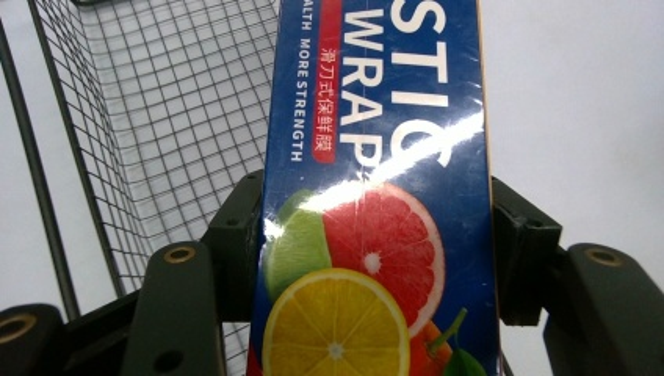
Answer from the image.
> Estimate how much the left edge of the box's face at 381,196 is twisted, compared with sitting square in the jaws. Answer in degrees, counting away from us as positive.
-1
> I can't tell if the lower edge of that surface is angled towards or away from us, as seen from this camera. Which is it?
Towards.
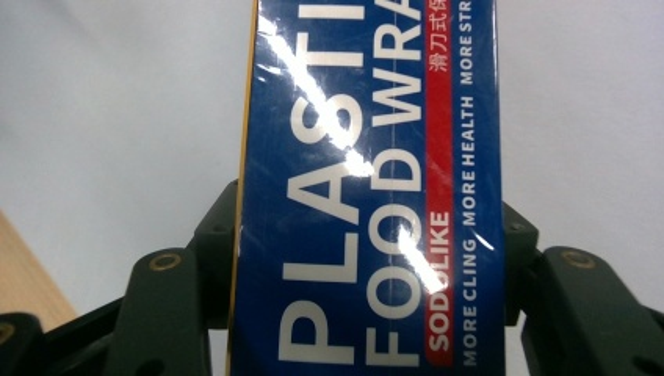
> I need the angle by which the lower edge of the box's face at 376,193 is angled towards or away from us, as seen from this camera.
8 degrees towards.
